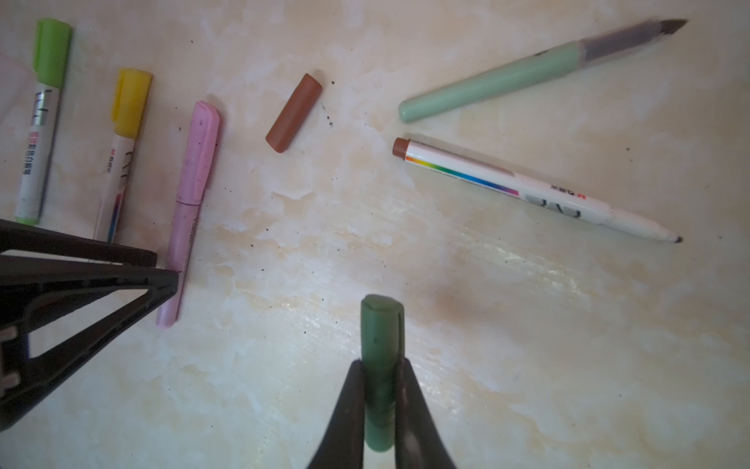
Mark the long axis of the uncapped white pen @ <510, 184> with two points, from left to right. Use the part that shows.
<394, 144> and <681, 241>
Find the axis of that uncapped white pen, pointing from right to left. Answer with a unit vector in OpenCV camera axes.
[-0.92, -0.35, 0.16]
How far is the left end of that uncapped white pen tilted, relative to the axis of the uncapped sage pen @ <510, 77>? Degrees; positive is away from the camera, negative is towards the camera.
1
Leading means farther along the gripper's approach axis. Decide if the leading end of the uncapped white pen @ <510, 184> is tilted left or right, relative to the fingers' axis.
Left
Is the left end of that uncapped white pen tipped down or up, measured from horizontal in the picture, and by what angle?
Up by 19 degrees
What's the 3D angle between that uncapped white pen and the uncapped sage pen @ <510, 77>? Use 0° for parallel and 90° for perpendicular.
32 degrees
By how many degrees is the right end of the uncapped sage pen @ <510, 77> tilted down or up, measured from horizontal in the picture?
Up by 18 degrees
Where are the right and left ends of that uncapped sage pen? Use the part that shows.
<687, 21> and <398, 113>
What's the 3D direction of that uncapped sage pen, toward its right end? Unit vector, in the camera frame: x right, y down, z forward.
[0.95, -0.19, -0.25]
